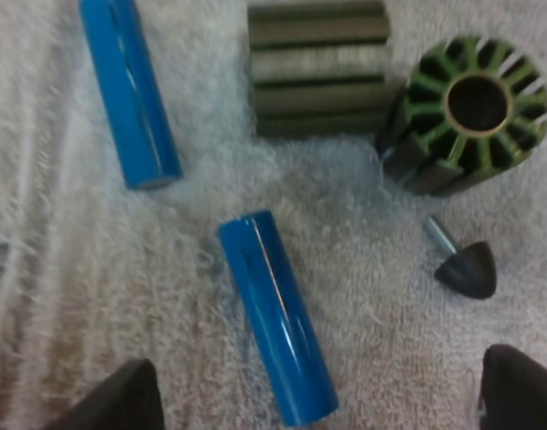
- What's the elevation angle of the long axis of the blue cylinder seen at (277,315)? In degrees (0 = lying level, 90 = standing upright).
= 1 deg.
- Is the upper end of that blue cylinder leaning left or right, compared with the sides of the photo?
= Left.
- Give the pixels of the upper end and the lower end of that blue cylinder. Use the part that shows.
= (243,216) and (314,421)
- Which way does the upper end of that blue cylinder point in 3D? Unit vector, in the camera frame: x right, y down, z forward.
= x=-0.33, y=-0.94, z=0.12
